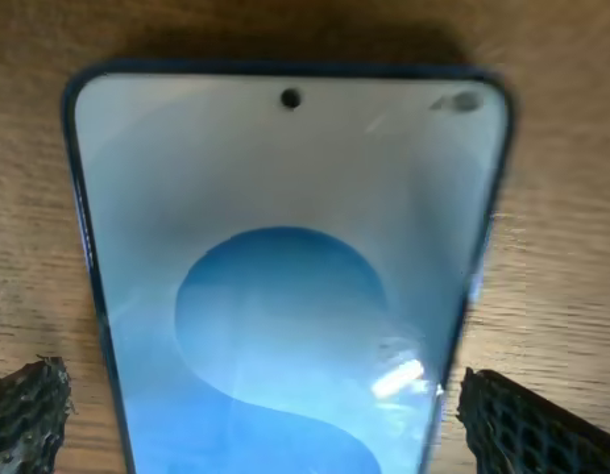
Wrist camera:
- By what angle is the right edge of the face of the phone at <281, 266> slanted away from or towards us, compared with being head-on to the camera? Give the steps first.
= Normal (right, down, forward): (0.10, 0.38, -0.92)
Result: 3° away from us.
